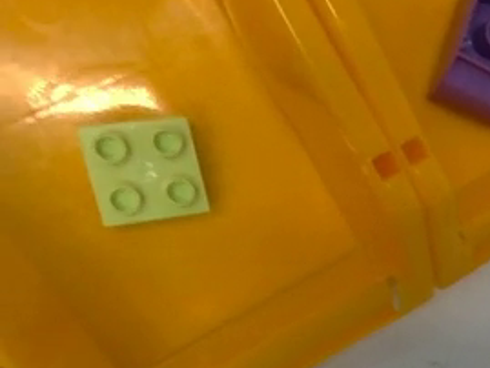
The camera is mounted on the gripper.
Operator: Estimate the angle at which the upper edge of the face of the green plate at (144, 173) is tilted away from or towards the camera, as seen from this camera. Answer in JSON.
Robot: {"direction": "towards", "degrees": 4}
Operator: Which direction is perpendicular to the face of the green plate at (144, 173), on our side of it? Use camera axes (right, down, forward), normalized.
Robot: x=0.03, y=0.07, z=-1.00
